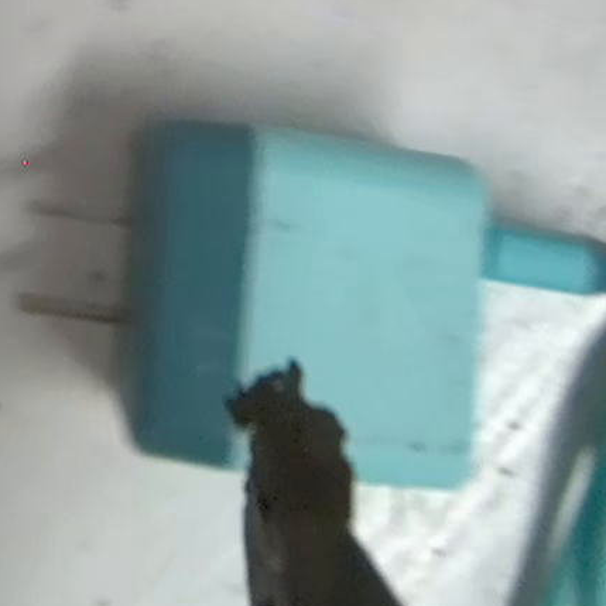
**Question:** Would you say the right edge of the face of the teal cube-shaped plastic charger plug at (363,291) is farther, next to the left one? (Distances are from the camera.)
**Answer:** Yep

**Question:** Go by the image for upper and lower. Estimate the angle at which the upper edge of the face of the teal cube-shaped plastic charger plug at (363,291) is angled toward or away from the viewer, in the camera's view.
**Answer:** Toward by 7°

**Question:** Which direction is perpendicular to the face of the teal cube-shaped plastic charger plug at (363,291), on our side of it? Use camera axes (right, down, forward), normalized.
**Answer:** x=0.36, y=0.13, z=-0.92

